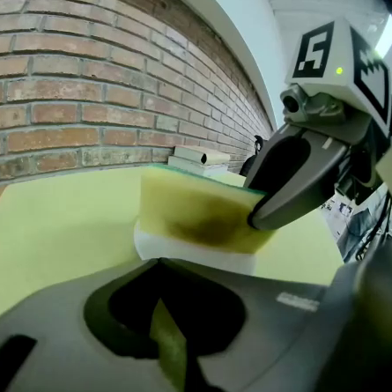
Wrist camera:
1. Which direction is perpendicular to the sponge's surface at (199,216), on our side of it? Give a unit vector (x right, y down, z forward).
[0.05, 0.52, -0.85]
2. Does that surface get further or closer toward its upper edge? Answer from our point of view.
closer
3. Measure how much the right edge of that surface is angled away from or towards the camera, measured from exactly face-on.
4° away
